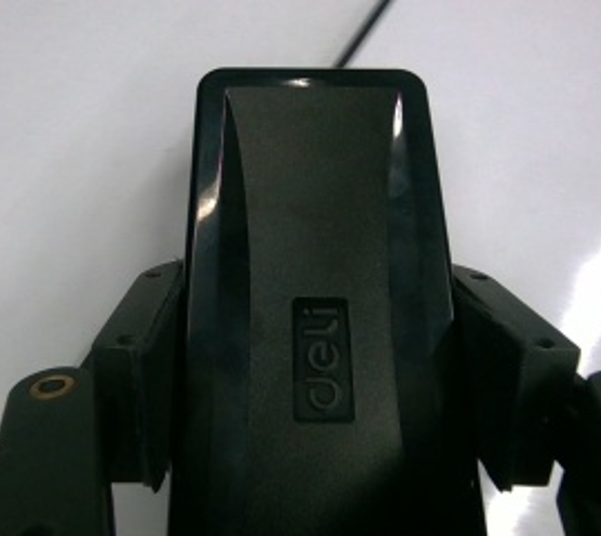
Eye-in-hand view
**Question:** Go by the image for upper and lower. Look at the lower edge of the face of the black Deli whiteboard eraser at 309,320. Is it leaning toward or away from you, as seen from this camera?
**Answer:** Toward me

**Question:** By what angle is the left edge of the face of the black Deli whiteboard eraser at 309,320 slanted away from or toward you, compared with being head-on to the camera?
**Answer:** 6 degrees toward me

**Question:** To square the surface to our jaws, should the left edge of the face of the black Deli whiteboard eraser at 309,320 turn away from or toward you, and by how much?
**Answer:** Turn it 1 degree away from me

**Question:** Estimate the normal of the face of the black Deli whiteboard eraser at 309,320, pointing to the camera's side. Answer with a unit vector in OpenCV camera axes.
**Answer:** [0.09, -0.38, -0.92]

